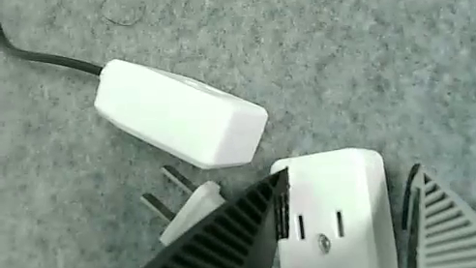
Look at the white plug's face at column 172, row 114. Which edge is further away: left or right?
Left.
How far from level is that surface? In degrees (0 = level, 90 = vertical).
1°.
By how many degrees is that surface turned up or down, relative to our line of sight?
7° up.
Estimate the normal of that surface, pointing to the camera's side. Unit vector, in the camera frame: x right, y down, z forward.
[-0.48, -0.06, -0.87]
